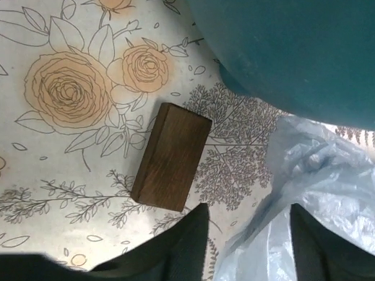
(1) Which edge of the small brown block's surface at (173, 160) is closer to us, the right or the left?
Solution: Left
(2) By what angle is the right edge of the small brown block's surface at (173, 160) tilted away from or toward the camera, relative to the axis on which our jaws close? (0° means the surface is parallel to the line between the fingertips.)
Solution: 31° away
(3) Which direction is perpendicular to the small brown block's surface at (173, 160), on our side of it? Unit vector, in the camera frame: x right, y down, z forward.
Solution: (0.32, 0.08, -0.94)
